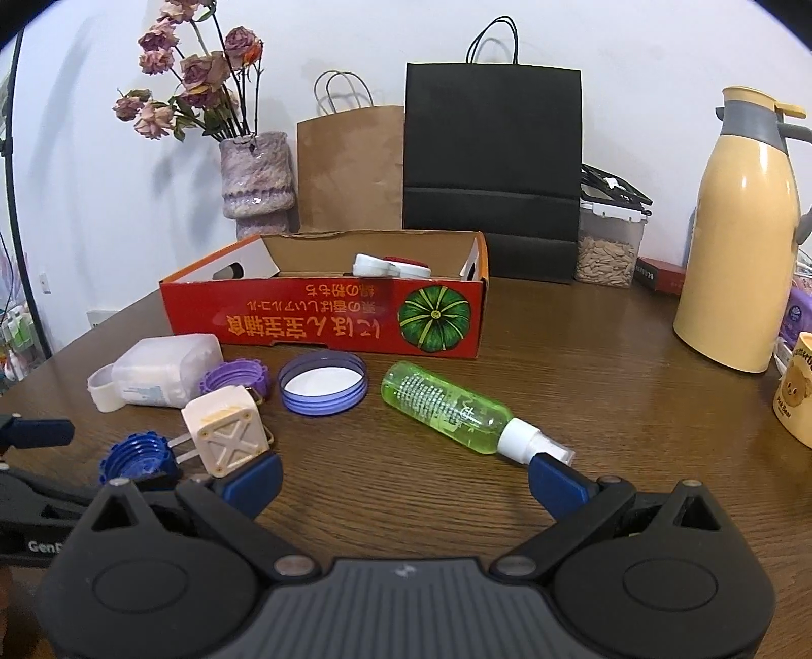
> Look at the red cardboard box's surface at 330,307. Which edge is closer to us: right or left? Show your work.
Normal (right, down, forward): x=-0.16, y=0.46, z=-0.87
Result: Right
